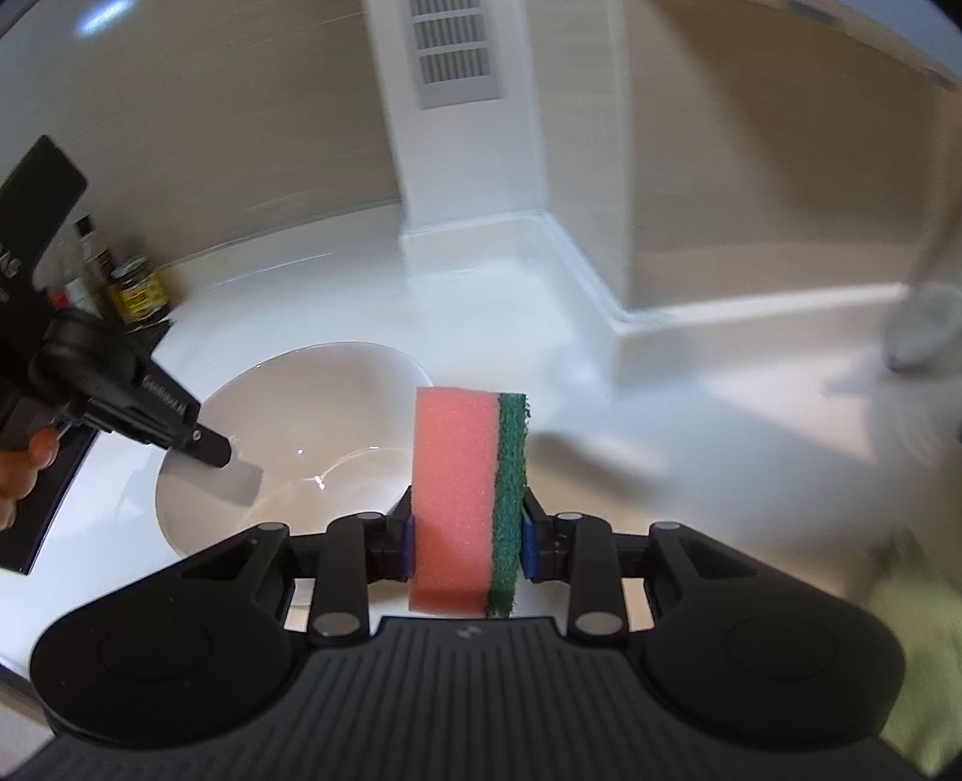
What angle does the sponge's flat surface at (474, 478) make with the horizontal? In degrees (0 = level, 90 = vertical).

39 deg

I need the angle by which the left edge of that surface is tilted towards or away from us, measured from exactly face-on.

1 deg away

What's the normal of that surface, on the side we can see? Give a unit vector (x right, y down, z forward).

[-0.01, -0.18, -0.98]

